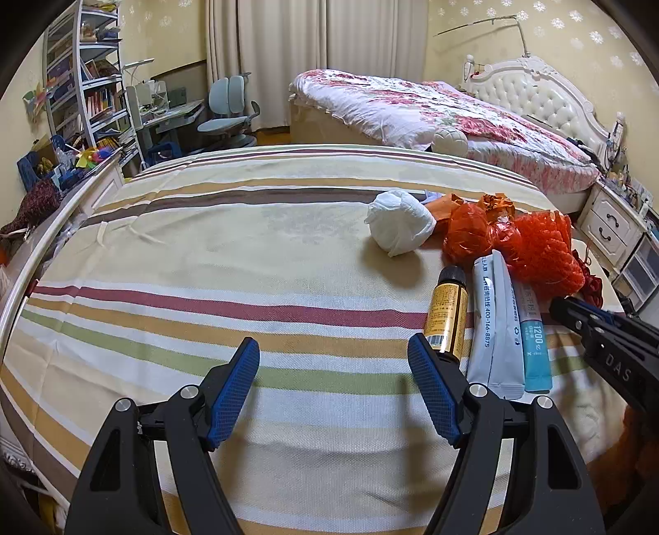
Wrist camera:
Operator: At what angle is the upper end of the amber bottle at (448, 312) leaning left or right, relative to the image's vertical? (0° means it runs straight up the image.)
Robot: 8 deg right.
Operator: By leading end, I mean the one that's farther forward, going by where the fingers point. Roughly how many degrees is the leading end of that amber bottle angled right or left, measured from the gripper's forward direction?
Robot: 27 deg right.
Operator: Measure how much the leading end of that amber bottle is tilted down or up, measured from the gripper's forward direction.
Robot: 31 deg up.
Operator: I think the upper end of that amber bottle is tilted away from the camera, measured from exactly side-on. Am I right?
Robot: Yes.
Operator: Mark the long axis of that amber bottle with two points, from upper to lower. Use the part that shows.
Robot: (452, 266) and (440, 358)
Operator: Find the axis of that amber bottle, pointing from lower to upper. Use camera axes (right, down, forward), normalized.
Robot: (0.40, -0.64, 0.65)
